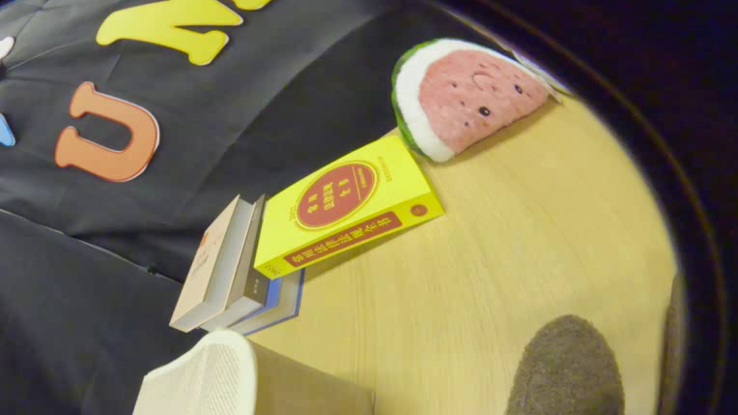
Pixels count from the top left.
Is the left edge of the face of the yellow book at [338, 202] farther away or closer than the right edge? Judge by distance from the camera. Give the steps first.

Normal (right, down, forward): [-0.48, -0.65, -0.58]
Result: farther away

